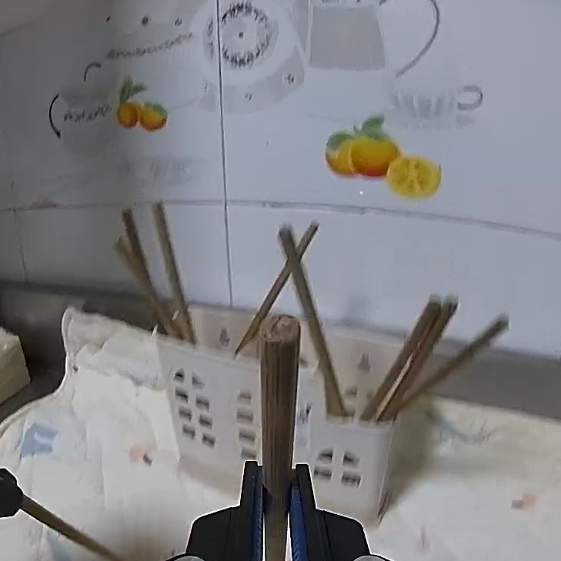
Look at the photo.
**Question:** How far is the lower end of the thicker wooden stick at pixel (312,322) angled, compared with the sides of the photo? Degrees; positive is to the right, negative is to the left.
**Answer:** 17

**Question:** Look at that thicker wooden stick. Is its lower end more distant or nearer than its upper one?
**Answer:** More distant.

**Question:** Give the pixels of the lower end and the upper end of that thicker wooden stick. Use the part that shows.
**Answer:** (341,418) and (282,226)

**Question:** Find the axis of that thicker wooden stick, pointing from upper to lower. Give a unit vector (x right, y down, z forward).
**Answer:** x=0.29, y=0.87, z=0.39

